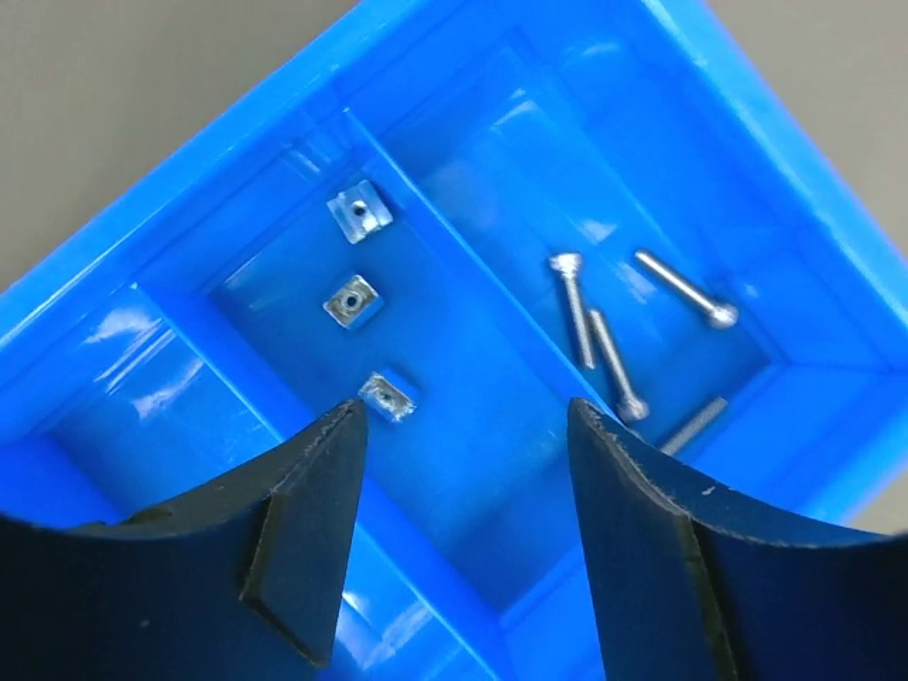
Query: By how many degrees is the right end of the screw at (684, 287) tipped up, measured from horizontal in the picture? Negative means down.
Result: -37
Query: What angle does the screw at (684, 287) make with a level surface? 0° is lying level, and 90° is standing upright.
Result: 7°
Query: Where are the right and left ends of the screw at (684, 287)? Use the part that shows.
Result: (733, 324) and (636, 251)
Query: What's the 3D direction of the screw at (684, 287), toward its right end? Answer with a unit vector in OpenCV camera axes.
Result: (0.79, 0.61, -0.07)
